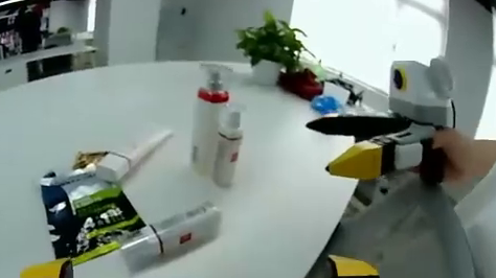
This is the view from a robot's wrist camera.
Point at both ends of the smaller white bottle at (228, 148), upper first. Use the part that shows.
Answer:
(234, 109) and (221, 186)
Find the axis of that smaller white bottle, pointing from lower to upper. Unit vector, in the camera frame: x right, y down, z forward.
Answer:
(0.18, -0.91, -0.37)
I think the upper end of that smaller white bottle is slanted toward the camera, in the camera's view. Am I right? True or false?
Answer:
true
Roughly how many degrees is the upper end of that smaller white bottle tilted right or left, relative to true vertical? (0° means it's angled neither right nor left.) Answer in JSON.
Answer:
{"direction": "left", "degrees": 3}
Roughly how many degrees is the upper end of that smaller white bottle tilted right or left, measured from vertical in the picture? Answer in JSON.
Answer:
{"direction": "right", "degrees": 9}
